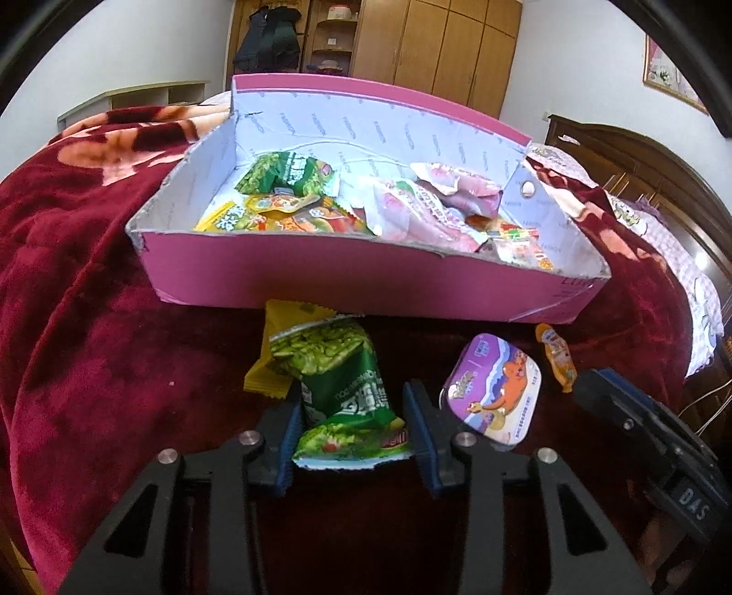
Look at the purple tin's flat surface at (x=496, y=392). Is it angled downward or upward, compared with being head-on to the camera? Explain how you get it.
Normal (right, down, forward): [0.13, -0.68, -0.72]
Result: upward

